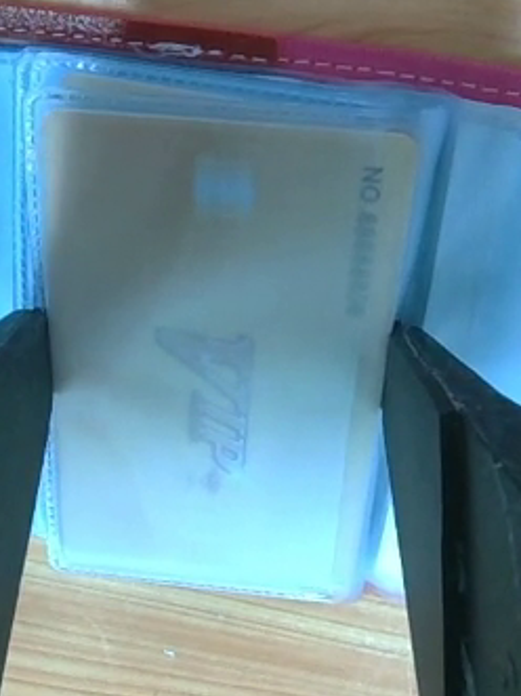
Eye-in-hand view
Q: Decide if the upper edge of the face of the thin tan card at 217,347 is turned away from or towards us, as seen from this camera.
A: Towards
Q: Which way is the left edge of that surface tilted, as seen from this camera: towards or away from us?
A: Away
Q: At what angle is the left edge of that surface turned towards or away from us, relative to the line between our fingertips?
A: Away by 5°
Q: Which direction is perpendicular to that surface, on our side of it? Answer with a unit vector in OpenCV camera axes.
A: x=-0.09, y=0.54, z=-0.84
